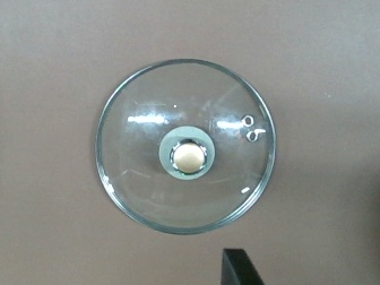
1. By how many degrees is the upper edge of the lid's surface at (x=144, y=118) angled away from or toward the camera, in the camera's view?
Toward the camera by 7 degrees
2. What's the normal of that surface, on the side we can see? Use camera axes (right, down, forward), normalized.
x=0.10, y=0.18, z=-0.98
